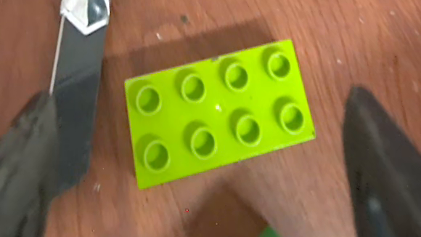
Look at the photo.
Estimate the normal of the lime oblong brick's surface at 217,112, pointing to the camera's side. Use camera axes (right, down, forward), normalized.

(0.09, 0.01, -1.00)

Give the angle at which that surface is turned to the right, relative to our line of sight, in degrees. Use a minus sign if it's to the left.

6

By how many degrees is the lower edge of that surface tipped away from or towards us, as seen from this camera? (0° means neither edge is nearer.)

0°

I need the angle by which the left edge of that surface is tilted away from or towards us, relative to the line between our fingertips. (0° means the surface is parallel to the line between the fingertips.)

5° towards

